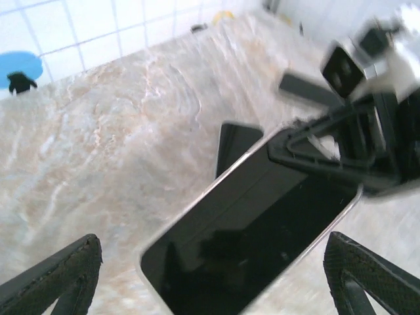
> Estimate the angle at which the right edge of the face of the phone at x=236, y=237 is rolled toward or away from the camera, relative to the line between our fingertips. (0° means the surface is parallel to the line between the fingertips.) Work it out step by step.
Normal (right, down, forward): [-0.10, -0.38, -0.92]
Line between the fingertips: [1.00, -0.01, -0.01]
Result: 5° toward the camera
